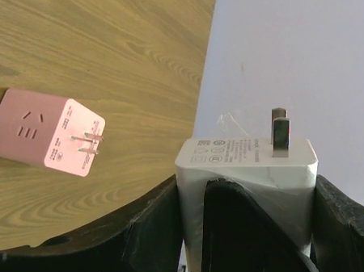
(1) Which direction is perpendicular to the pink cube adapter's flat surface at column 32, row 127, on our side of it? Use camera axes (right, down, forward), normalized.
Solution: [-0.30, -0.28, -0.91]
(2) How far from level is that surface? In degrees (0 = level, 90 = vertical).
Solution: 87 degrees
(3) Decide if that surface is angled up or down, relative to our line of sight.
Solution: up
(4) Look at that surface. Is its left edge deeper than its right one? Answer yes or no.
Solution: yes
